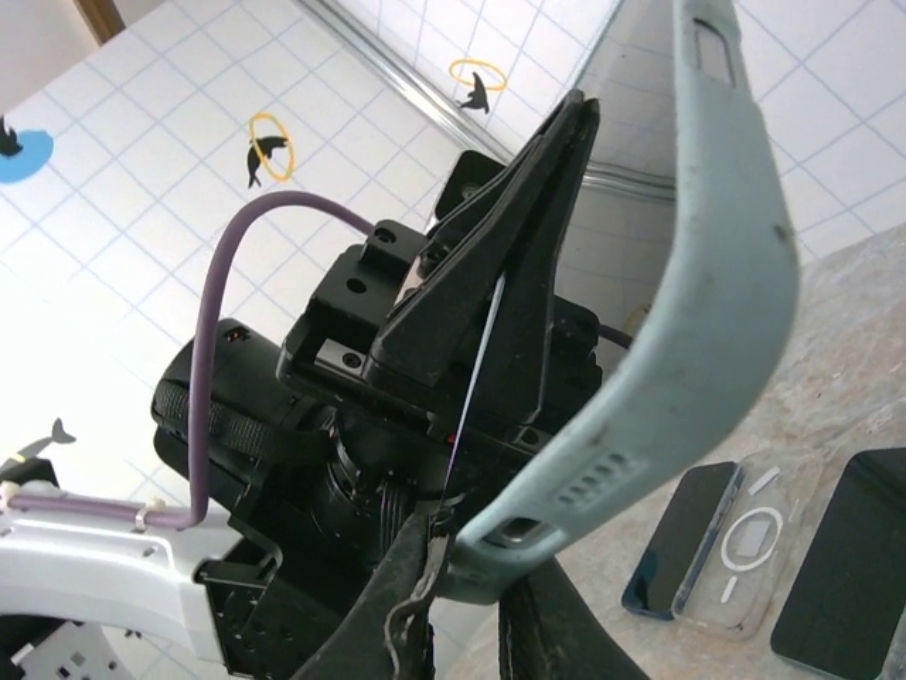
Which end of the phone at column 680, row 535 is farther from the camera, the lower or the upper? The upper end.
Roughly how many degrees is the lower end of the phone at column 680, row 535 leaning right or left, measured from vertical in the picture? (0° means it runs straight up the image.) 28° left.
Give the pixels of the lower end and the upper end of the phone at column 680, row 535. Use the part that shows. column 637, row 616 and column 721, row 455
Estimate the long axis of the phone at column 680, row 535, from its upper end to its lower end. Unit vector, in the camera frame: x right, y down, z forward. (-0.59, 0.72, -0.36)
